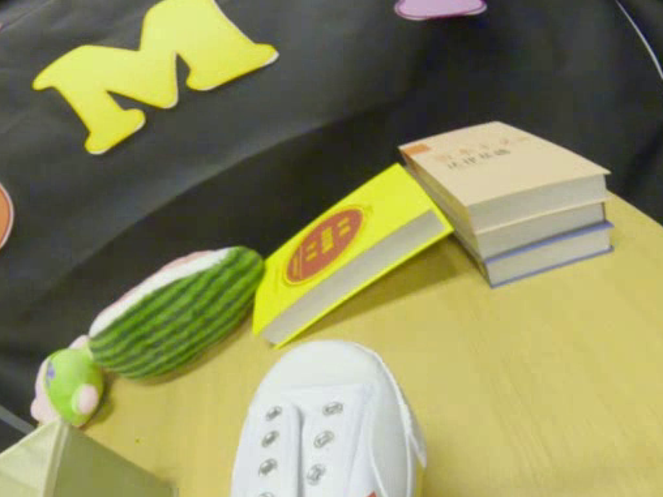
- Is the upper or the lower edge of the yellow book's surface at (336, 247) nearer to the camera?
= Lower
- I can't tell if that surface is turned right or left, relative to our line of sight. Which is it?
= Left
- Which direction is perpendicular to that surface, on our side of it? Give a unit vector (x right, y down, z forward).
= x=-0.69, y=-0.60, z=-0.41
